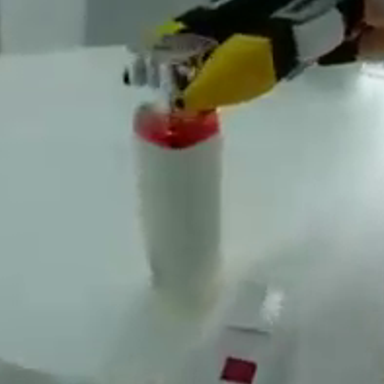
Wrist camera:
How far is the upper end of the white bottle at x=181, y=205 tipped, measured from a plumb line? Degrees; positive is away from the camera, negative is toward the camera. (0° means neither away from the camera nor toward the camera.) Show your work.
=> Ends: upper x=171, y=103; lower x=190, y=308
Axis, lower to upper (right, down, forward): [-0.07, -0.87, -0.49]
Up: [0.08, -0.88, -0.46]
Result: -2
